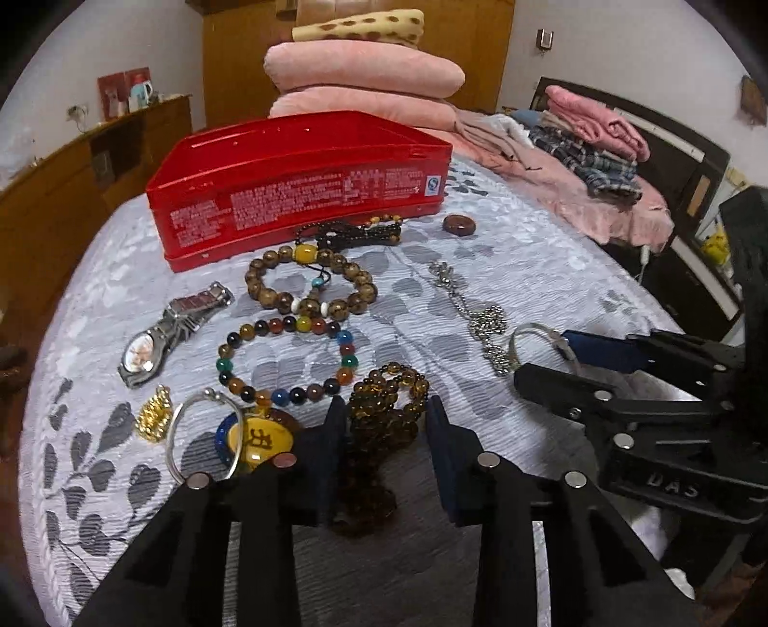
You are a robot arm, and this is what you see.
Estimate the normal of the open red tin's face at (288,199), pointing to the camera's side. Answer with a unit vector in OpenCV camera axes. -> (0.47, 0.65, -0.60)
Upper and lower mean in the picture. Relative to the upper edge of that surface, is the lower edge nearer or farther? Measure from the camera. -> farther
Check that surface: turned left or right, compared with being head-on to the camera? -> right
